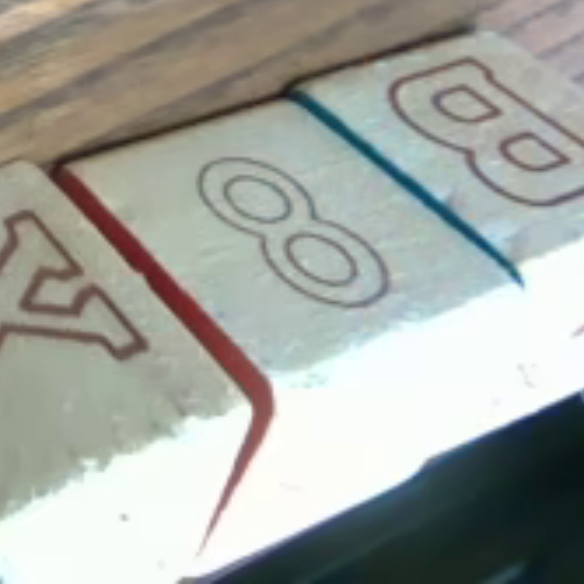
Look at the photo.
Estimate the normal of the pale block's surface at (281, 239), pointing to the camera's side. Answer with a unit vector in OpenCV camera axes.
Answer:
x=0.32, y=-0.65, z=-0.69
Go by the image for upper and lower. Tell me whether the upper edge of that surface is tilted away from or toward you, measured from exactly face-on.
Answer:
away
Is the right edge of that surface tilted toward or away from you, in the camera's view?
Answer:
away
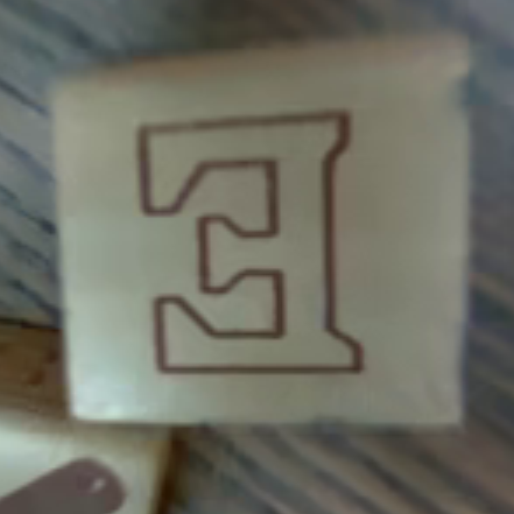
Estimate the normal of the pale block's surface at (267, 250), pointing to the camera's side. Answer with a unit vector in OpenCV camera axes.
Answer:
x=-0.01, y=0.16, z=-0.99
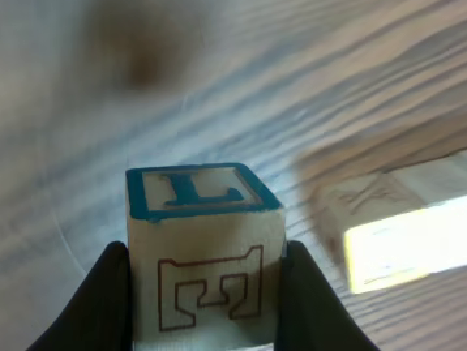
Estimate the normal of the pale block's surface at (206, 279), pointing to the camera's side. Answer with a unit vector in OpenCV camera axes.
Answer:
x=0.24, y=0.31, z=-0.92
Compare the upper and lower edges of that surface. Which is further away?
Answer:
lower
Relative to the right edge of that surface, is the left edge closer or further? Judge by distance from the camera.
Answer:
closer
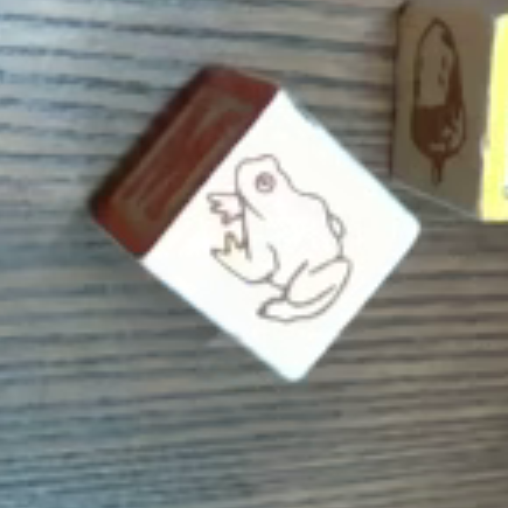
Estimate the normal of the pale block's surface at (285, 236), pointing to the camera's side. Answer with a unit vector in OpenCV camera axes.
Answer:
x=0.33, y=0.23, z=-0.91
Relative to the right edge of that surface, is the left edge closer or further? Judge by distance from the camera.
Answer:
closer
